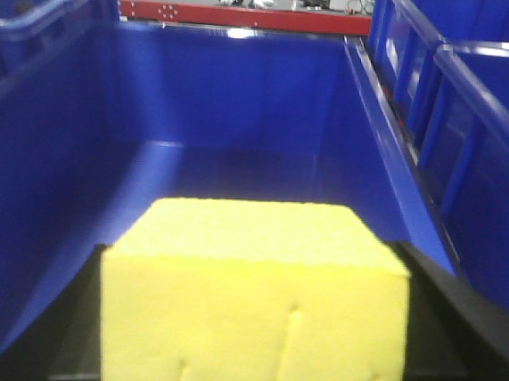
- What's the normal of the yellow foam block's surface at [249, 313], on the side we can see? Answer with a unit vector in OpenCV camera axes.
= (0.03, 0.22, -0.97)
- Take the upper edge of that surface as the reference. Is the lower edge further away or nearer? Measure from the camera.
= Further away.
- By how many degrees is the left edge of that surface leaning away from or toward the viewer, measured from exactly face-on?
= Toward the viewer by 1 deg.
